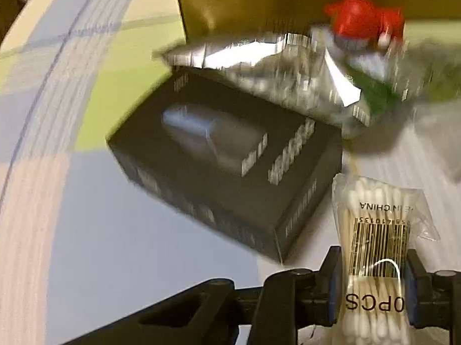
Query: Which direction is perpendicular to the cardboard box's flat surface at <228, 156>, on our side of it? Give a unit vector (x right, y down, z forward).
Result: (-0.17, -0.55, -0.82)
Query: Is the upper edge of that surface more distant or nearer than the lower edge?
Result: More distant
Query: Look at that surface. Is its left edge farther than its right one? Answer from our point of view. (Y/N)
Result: Y
